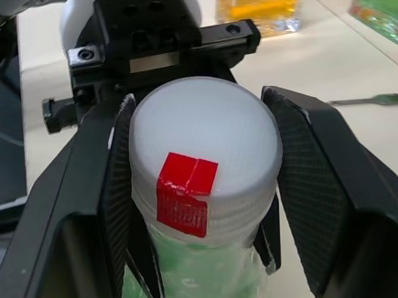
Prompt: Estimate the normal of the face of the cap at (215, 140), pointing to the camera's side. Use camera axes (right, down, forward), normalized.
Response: (0.05, -0.62, -0.78)

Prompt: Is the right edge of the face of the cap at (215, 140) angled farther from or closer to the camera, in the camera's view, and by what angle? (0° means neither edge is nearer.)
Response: farther by 6°

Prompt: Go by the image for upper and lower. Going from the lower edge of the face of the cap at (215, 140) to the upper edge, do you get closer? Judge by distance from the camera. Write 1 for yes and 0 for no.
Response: 0

